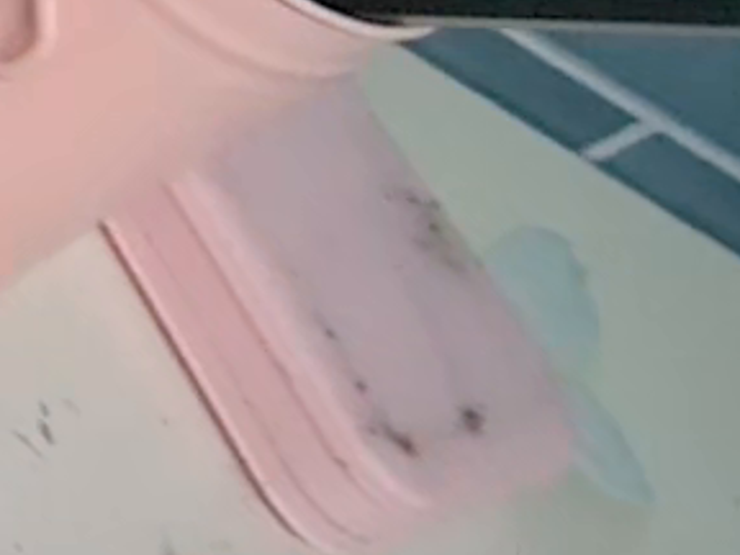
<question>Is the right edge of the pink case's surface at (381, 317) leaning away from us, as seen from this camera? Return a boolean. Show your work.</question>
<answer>Normal (right, down, forward): x=0.74, y=-0.44, z=-0.51
Result: true</answer>
